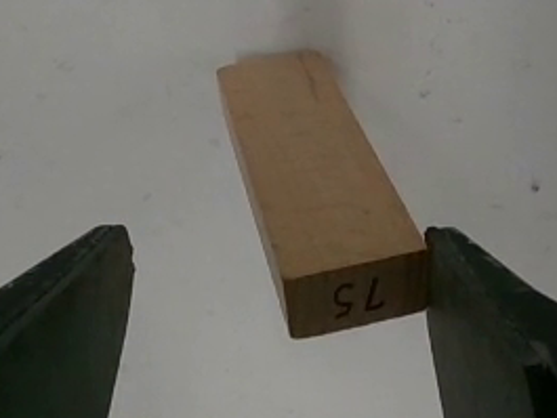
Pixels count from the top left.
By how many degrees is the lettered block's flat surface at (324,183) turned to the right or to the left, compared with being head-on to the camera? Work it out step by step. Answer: Normal (right, down, forward): [-0.09, -0.77, -0.63]
Result: left by 5 degrees
